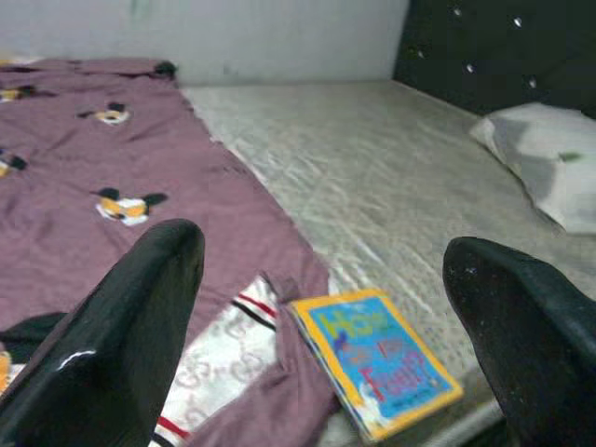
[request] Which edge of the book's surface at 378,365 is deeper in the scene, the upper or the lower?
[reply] Upper
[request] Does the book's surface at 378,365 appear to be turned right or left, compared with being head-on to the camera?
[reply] Right
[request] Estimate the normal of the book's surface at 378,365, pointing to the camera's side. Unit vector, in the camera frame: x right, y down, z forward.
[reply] [0.33, -0.79, -0.52]
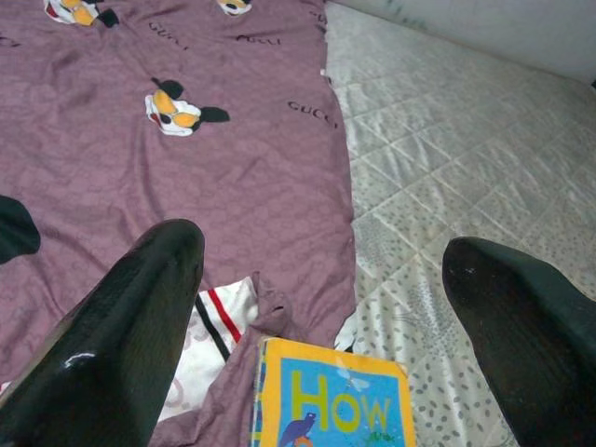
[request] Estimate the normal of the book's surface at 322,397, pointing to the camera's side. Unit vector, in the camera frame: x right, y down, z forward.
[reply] [0.48, -0.49, -0.73]
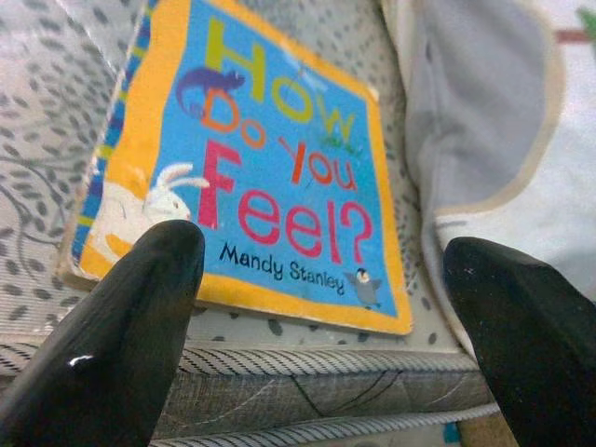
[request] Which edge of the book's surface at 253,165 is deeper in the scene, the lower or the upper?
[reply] Upper
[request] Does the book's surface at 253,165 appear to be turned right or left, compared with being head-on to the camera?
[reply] Right
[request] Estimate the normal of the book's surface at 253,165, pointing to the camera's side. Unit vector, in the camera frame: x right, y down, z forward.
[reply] [0.59, -0.39, -0.71]
